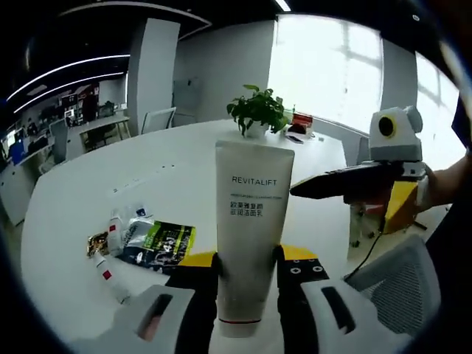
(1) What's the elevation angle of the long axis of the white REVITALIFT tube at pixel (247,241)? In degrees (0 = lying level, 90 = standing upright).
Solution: 63 degrees
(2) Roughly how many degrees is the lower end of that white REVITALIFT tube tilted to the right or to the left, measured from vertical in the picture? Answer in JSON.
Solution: {"direction": "left", "degrees": 5}
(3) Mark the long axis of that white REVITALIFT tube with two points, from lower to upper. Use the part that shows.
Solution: (236,337) and (253,142)
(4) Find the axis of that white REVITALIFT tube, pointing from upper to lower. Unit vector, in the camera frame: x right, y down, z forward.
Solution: (-0.06, 1.00, 0.04)
